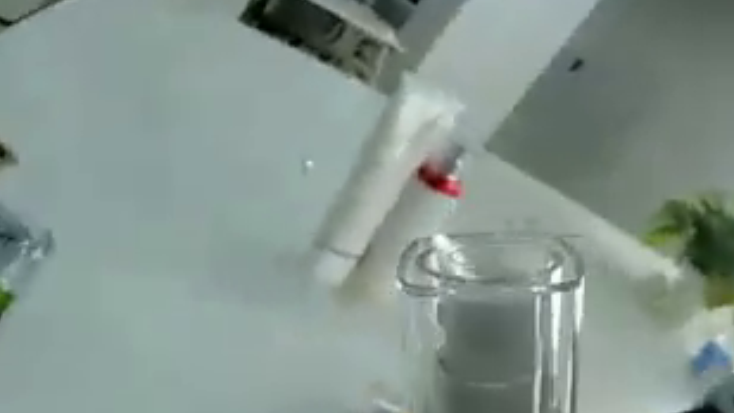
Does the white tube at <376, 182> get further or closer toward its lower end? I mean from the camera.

further

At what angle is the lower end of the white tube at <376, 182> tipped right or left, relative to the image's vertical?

left by 31°

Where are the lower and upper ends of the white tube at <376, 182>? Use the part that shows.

<319, 280> and <436, 87>

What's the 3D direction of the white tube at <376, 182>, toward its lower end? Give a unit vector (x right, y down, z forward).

x=-0.48, y=0.80, z=0.36

